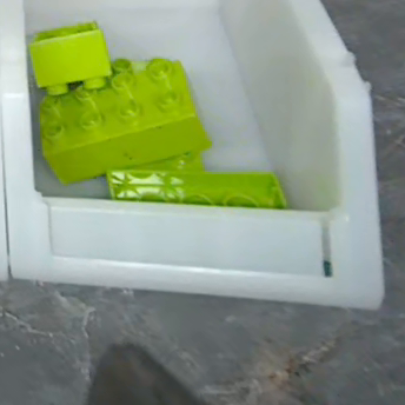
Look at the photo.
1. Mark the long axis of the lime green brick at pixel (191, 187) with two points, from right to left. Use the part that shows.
(284, 192) and (106, 182)
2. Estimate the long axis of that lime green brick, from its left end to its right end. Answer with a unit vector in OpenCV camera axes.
x=0.94, y=-0.02, z=0.35
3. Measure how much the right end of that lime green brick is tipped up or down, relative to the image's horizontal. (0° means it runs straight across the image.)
down by 3 degrees
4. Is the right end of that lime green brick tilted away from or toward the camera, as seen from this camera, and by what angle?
away by 20 degrees
